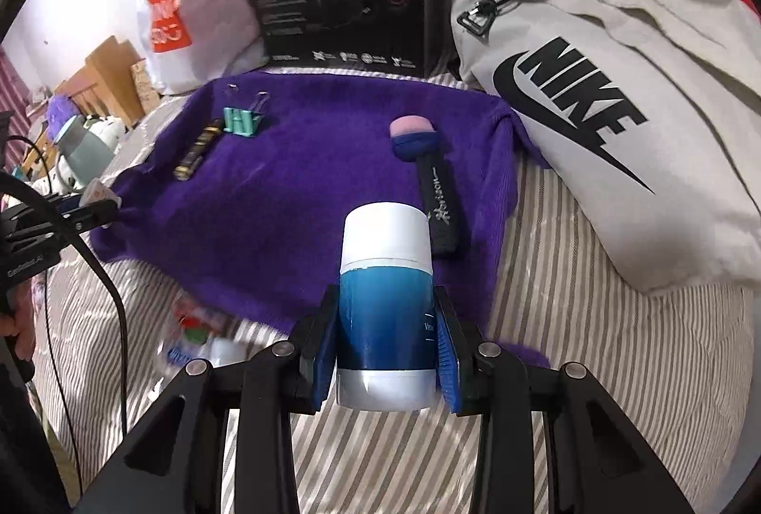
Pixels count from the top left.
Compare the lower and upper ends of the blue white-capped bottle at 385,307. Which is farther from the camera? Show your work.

Ends: upper 383,202; lower 387,411
Axis, lower to upper (right, down, forward): (-0.01, -0.95, 0.33)
Result: upper

